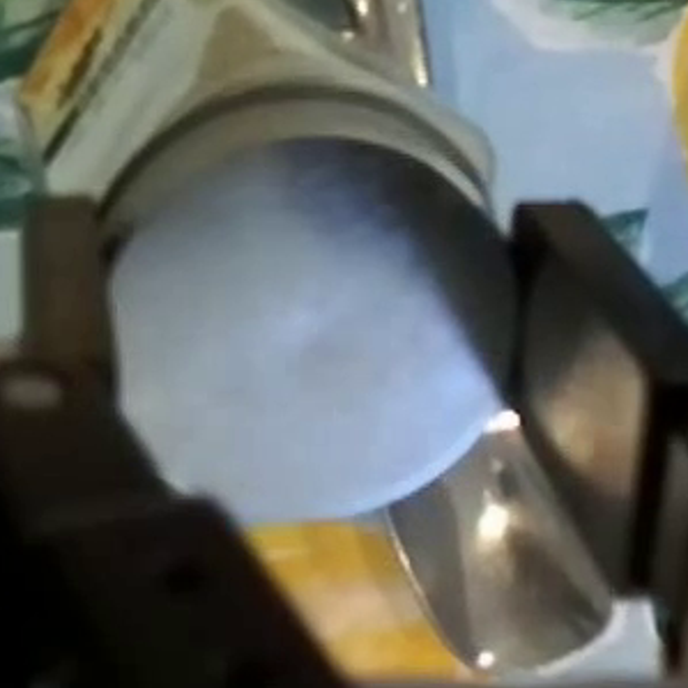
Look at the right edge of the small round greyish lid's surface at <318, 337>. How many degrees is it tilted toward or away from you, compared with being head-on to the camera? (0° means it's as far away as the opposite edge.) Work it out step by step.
Normal (right, down, forward): [0.13, 0.26, -0.96]
Result: Away from me by 7°
